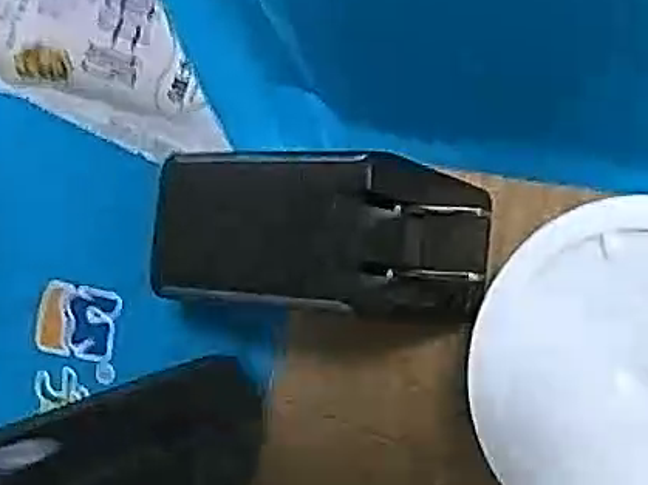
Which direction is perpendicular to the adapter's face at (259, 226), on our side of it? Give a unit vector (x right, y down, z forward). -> [-0.53, -0.10, -0.84]
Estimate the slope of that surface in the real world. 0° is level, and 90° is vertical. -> 5°
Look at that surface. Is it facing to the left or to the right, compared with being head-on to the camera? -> to the left
